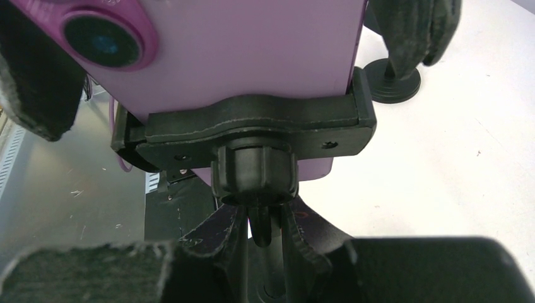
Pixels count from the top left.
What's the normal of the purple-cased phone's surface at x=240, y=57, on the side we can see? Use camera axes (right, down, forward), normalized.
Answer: x=0.05, y=0.85, z=-0.52
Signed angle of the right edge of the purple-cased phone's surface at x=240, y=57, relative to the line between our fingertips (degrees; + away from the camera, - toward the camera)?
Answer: 3
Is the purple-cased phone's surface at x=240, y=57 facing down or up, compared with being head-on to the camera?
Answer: Down
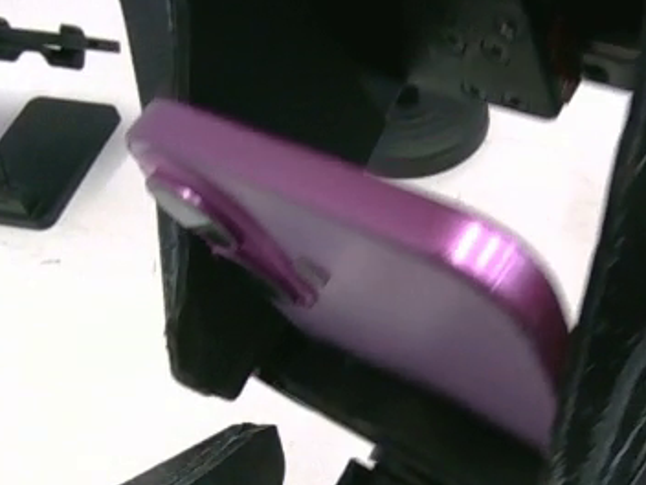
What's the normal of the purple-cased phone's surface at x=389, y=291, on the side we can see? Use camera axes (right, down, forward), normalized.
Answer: x=-0.57, y=0.76, z=-0.33
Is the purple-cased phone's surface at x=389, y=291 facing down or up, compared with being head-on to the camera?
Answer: Down
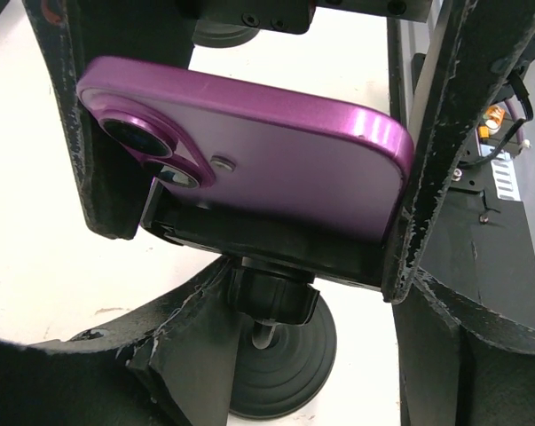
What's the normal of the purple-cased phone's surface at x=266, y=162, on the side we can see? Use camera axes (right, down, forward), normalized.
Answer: x=-0.30, y=0.87, z=-0.39
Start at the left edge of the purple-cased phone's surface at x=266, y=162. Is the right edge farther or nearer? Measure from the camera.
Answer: Nearer
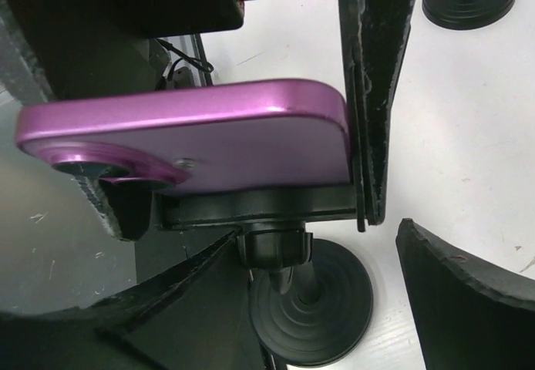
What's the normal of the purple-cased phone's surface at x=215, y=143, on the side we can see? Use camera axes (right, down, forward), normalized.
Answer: x=0.00, y=0.96, z=-0.28
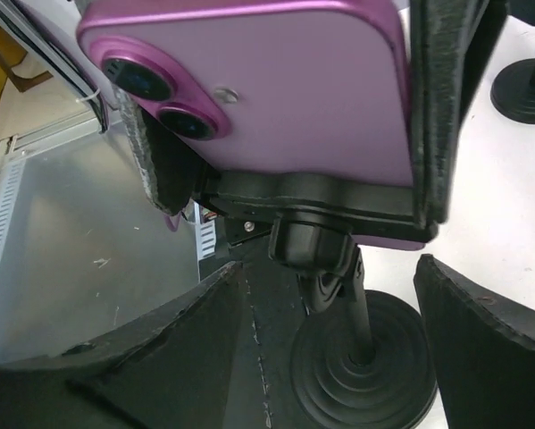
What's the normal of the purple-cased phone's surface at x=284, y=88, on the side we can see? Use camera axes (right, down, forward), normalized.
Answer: x=-0.22, y=0.93, z=-0.31
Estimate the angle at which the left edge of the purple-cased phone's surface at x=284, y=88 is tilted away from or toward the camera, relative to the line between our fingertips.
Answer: Away from the camera by 9 degrees
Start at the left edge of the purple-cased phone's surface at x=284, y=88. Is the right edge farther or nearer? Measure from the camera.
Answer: Nearer
